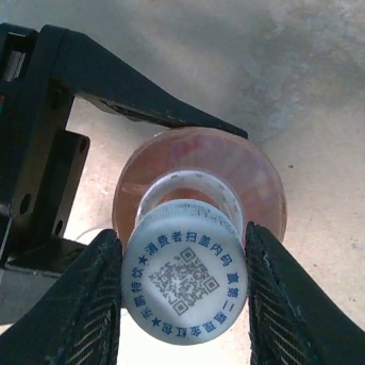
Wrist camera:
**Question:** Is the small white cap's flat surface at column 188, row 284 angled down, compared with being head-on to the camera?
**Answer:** Yes.

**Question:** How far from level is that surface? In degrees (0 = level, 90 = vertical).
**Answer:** 9°.

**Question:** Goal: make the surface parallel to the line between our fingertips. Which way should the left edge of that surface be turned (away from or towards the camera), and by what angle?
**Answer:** Turn it 3° towards the camera.

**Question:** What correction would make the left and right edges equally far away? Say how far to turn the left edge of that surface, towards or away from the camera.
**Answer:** Turn it 4° towards the camera.

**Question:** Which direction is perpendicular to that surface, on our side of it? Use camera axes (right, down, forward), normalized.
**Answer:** [-0.07, 0.17, -0.98]

